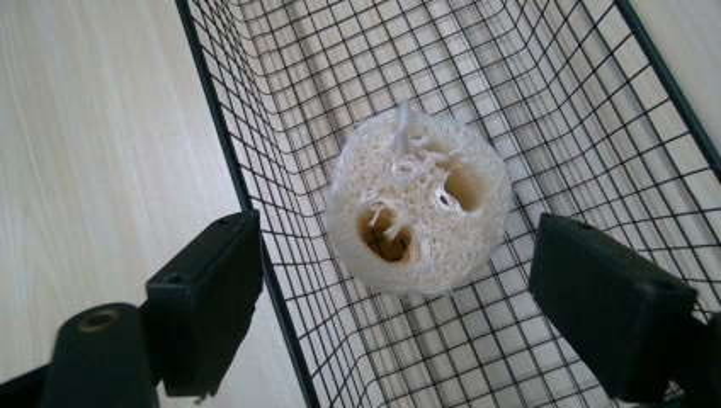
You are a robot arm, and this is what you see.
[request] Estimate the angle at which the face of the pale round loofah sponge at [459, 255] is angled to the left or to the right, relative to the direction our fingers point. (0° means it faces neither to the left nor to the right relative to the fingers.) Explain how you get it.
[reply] Normal (right, down, forward): [-0.01, 0.08, -1.00]
Fingers: [-0.01, -0.31, 0.95]
Result: 1 degree to the left
